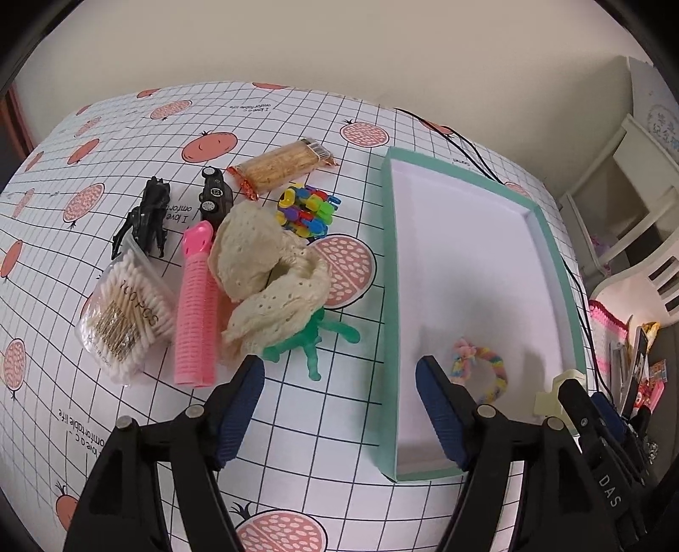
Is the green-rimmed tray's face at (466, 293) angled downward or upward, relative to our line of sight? Upward
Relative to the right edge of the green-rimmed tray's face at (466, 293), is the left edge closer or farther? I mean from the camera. Closer
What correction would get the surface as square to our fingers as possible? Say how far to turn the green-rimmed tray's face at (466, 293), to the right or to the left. Turn it 11° to the left
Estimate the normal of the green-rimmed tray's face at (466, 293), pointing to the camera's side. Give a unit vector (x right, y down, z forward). (0.17, -0.46, -0.87)
